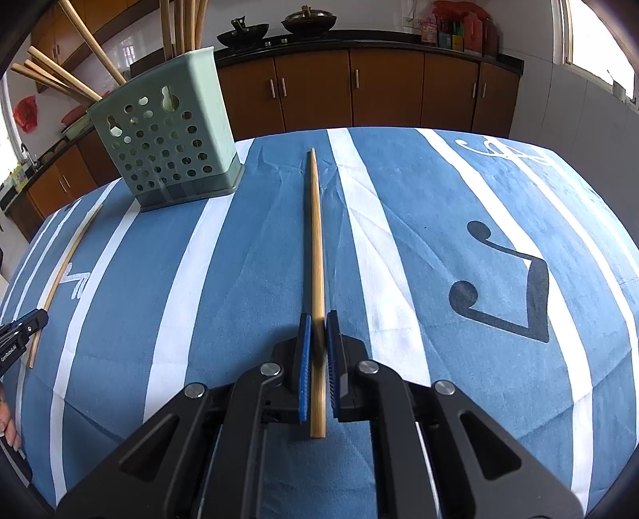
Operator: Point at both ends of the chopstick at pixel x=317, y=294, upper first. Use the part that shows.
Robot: x=314, y=148 and x=321, y=438
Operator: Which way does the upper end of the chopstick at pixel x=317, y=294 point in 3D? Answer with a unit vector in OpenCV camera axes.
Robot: x=-0.02, y=-0.77, z=0.64
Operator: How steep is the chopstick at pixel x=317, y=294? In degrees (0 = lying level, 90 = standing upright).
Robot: 0 degrees
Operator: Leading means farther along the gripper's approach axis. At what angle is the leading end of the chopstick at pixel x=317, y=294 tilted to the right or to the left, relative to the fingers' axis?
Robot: To the left by 2 degrees
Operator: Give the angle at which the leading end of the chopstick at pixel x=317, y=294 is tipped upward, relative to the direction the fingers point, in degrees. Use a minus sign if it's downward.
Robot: 35
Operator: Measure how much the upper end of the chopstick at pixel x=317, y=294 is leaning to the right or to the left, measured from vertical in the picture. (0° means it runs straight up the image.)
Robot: To the left by 1 degree
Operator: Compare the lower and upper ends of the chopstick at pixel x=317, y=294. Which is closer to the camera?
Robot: The lower end
